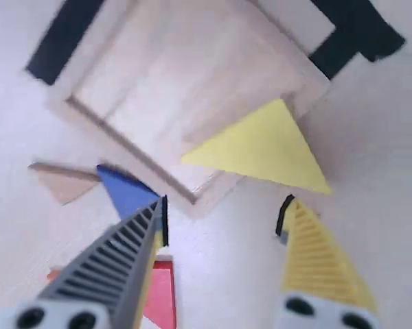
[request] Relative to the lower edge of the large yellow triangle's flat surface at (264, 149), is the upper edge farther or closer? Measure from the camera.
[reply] closer
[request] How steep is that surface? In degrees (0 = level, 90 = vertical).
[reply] 4 degrees
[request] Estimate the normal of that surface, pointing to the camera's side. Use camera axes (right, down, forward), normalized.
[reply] (0.00, 0.34, -0.94)
